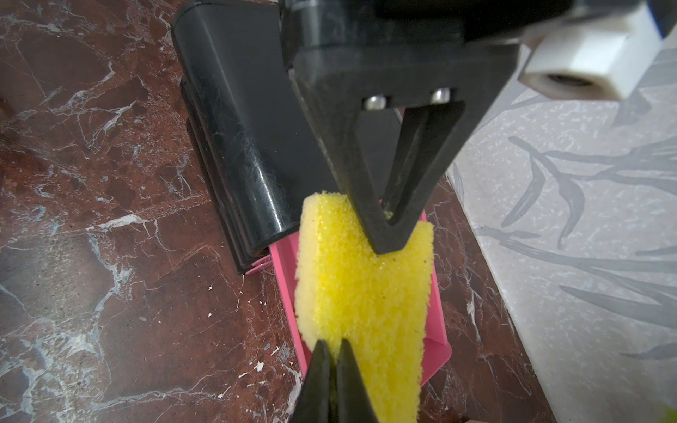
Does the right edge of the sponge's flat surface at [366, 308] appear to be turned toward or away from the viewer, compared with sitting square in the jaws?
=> Away from the viewer
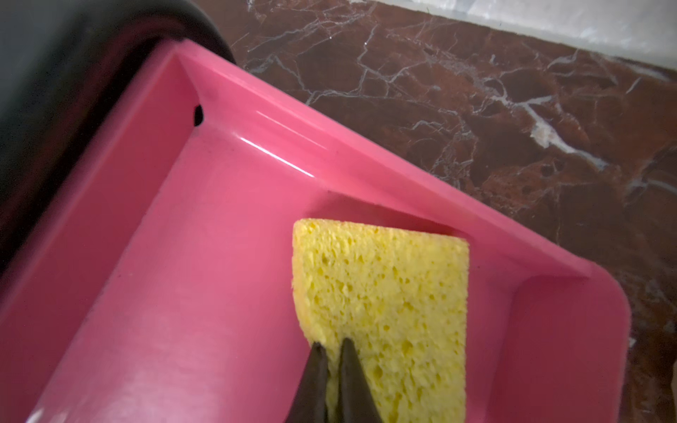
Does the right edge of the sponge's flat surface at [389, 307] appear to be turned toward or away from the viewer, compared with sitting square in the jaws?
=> Away from the viewer
